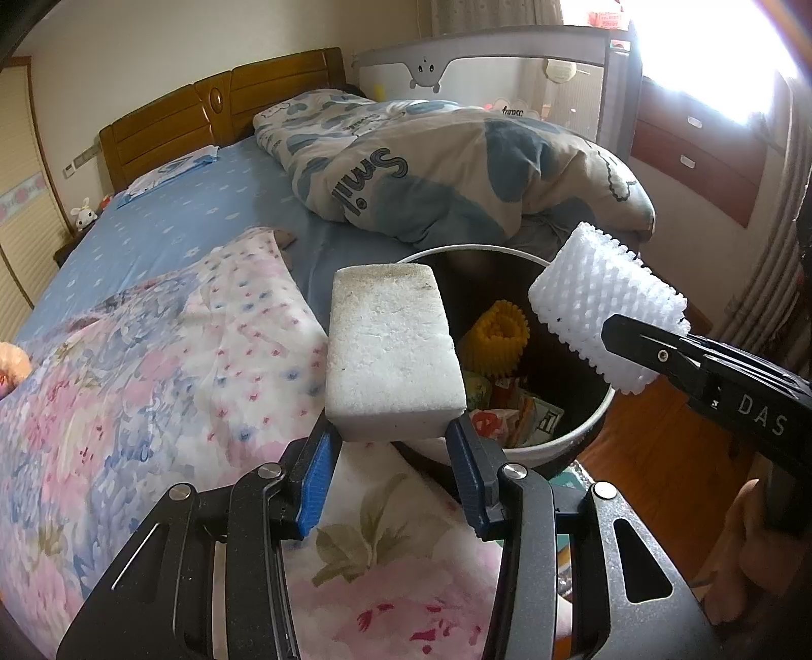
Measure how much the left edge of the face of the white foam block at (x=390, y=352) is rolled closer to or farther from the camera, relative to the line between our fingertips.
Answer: farther by 2 degrees
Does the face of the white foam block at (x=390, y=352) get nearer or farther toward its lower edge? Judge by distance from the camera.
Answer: nearer
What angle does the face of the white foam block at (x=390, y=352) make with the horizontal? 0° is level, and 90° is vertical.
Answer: 6 degrees
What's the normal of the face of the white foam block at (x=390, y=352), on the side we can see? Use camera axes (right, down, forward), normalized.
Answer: [0.02, -0.65, -0.76]
